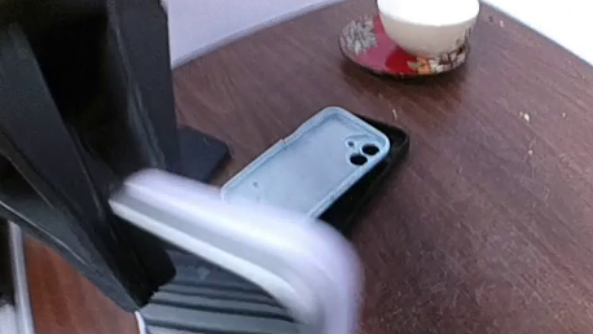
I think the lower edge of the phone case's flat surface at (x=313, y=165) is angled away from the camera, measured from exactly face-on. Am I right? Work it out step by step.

Normal (right, down, forward): [-0.05, -0.67, -0.74]
Result: no

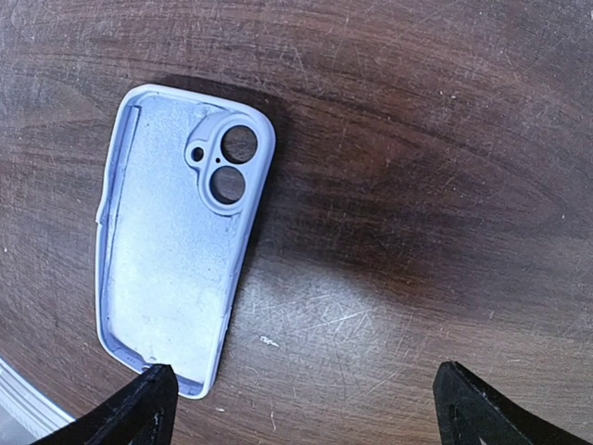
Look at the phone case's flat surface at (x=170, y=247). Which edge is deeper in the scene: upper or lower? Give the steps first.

Normal (right, down, forward): [-0.18, 0.19, -0.96]
Result: lower

